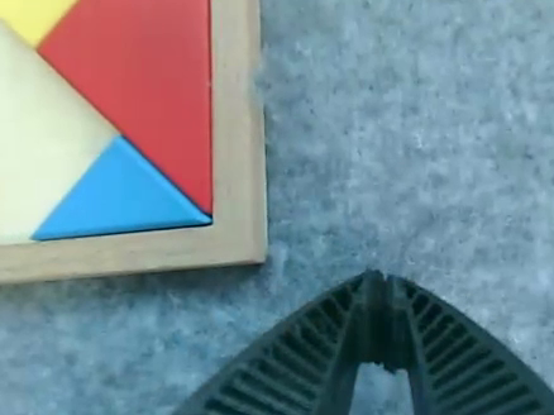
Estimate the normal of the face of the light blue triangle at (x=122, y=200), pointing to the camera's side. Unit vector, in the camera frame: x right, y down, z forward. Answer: x=-0.39, y=-0.11, z=-0.92
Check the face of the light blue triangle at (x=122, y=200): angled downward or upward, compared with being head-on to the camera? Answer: up
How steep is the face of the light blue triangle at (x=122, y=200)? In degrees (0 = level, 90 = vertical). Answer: 2°
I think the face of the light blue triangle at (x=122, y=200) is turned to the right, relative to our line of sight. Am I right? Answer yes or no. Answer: no
